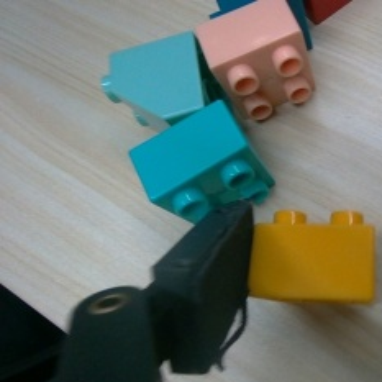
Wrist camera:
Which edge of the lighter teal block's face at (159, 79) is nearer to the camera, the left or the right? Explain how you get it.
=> Normal (right, down, forward): (-0.45, -0.33, -0.83)
Result: right
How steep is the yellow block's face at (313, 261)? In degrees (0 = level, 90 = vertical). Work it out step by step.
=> Normal (right, down, forward): (-0.43, -0.29, -0.85)
Up: (-0.45, -0.34, -0.83)
Result: 3°
